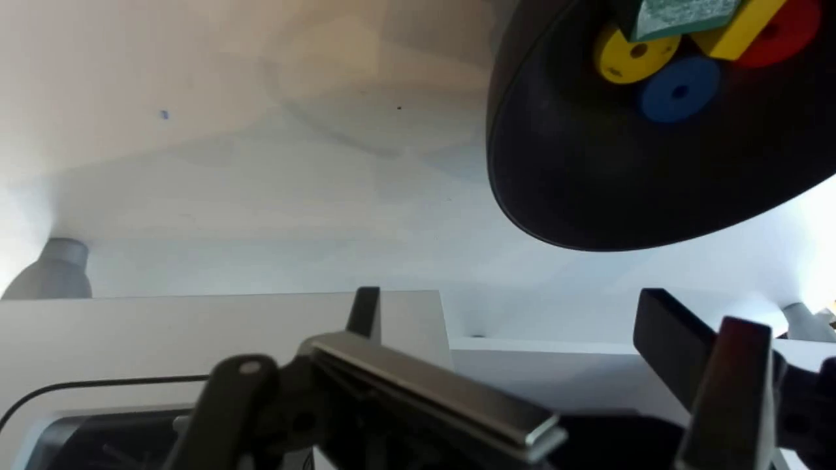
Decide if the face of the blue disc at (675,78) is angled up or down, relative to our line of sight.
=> Down
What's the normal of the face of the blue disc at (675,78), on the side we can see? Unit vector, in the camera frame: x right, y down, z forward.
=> [0.06, 0.79, -0.61]
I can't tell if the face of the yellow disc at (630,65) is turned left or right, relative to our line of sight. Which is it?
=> Right
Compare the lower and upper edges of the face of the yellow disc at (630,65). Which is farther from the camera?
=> The lower edge
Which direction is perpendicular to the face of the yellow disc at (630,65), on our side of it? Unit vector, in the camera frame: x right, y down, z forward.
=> [0.12, 0.87, -0.48]
